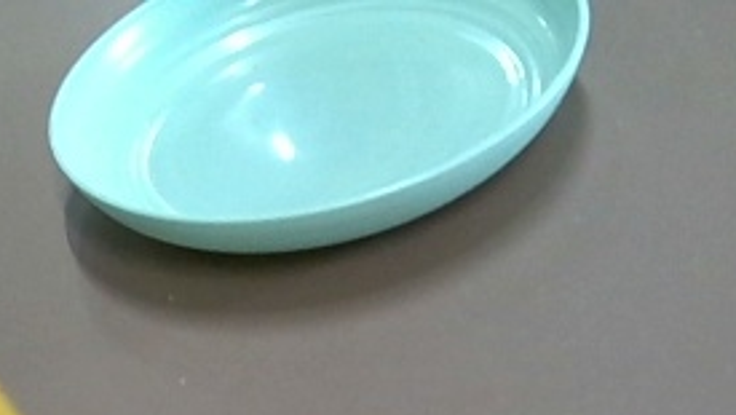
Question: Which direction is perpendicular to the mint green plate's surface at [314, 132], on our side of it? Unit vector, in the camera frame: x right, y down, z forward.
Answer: (-0.19, -0.82, -0.54)

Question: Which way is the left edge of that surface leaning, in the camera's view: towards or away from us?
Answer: away

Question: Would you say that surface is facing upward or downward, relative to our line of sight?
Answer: up

